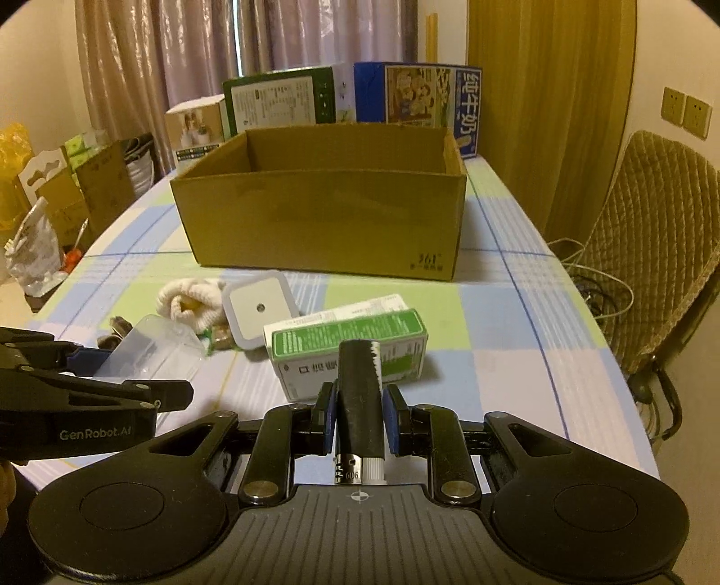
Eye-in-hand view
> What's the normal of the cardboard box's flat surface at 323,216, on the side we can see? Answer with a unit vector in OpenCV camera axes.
(-0.15, 0.67, -0.73)
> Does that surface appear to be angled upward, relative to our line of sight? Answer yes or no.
No
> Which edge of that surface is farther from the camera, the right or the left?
Left
